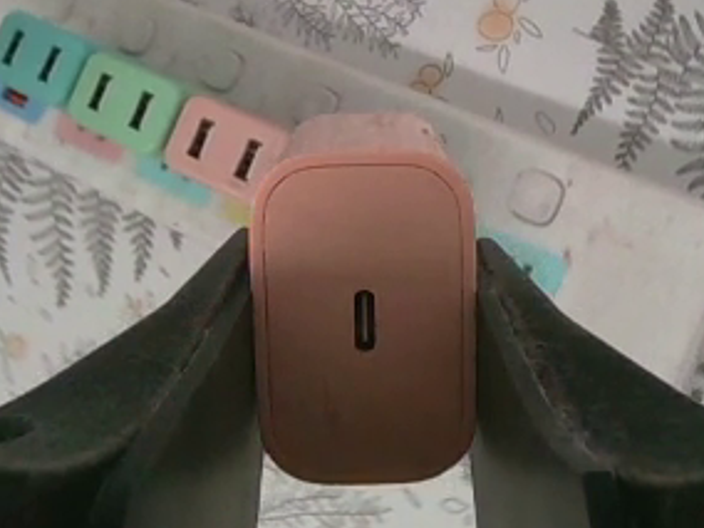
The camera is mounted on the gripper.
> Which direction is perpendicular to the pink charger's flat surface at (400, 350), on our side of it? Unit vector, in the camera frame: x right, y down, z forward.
x=-0.02, y=0.24, z=-0.97
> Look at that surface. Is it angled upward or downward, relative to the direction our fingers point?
up
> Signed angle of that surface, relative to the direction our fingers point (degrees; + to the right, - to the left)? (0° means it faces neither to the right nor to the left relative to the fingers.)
0
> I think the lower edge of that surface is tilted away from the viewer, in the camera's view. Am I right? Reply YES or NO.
YES
